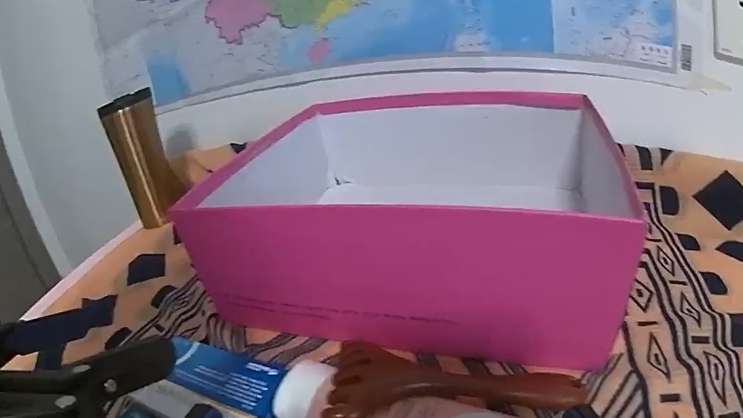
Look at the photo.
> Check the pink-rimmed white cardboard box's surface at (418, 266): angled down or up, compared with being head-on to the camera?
Down.
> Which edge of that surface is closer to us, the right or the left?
The right edge.
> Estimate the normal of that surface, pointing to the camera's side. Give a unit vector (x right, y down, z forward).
x=-0.33, y=0.49, z=-0.80
